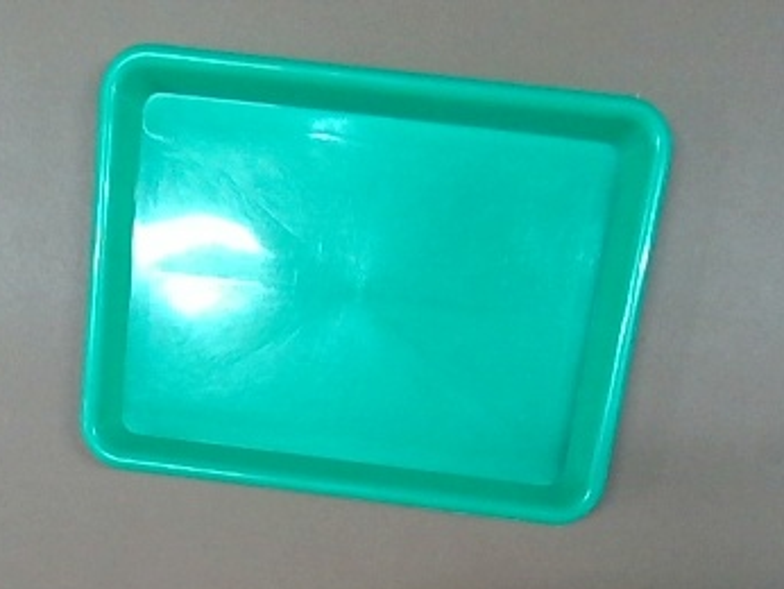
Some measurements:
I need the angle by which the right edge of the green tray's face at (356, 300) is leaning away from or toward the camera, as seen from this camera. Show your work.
Normal (right, down, forward): x=0.03, y=-0.03, z=-1.00
Result: 0°
